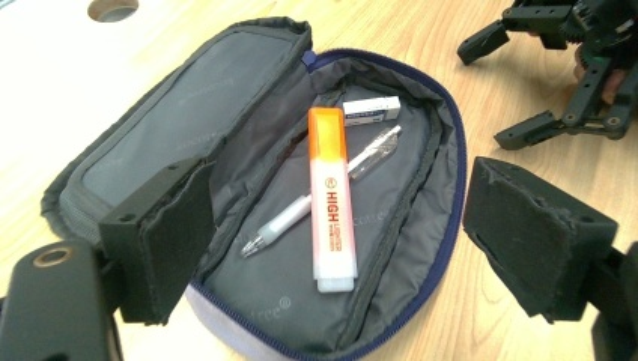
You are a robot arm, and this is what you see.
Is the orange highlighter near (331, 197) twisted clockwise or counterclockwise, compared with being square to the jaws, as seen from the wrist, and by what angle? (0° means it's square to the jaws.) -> counterclockwise by 4 degrees
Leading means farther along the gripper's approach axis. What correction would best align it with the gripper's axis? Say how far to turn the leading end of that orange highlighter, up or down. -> turn it down by 50 degrees
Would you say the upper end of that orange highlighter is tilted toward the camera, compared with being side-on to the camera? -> no
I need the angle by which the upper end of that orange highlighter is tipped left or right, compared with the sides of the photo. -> left by 4 degrees
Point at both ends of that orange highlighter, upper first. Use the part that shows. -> (324, 106) and (337, 291)
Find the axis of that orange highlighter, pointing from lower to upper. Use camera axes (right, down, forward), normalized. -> [-0.05, -0.92, 0.39]
